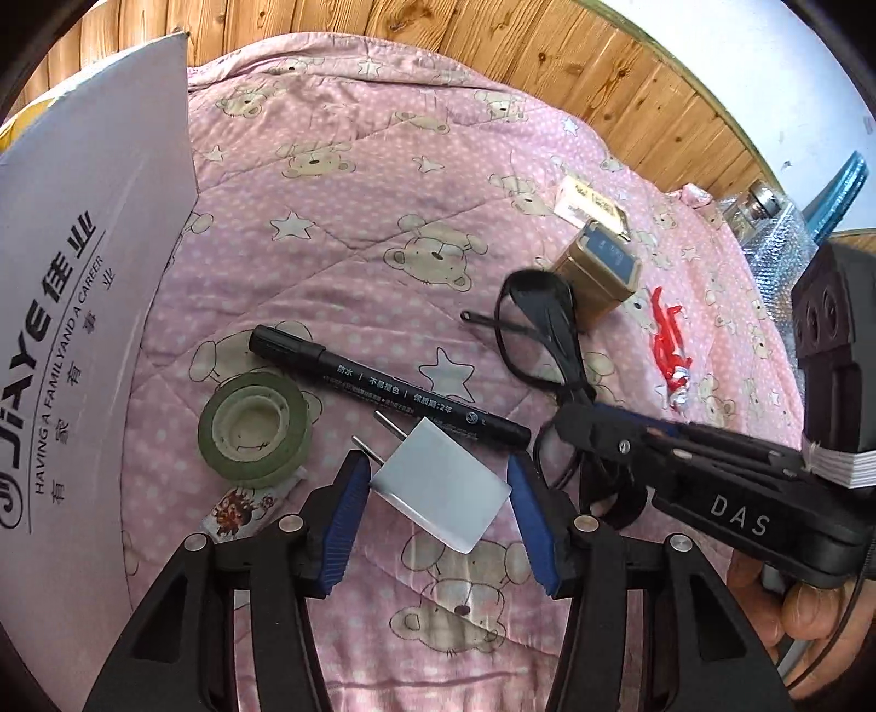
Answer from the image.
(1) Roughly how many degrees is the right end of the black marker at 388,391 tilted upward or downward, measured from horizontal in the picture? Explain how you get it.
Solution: Ends: right 529,444; left 250,334
Result: 21° down
